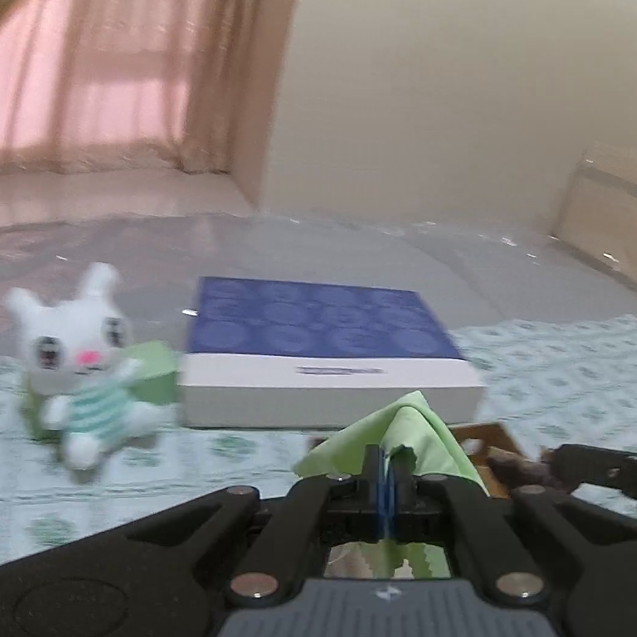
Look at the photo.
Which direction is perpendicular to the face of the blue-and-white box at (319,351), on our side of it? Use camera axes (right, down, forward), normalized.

(0.13, -0.87, -0.47)

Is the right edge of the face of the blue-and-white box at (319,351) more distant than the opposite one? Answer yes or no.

yes

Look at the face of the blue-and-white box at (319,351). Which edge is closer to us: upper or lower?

lower

